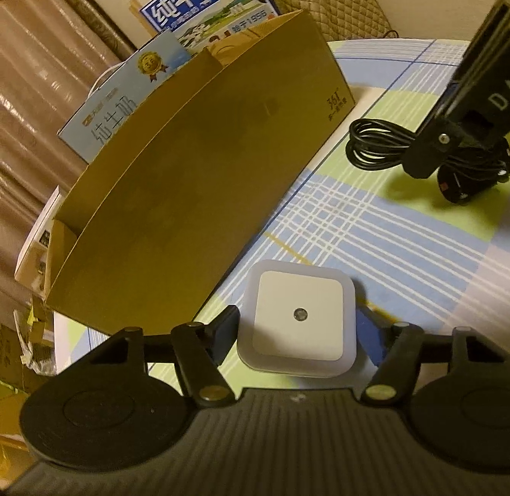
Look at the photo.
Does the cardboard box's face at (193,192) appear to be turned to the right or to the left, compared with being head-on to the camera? Right.
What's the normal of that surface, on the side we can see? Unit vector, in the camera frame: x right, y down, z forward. (0.60, 0.36, -0.72)
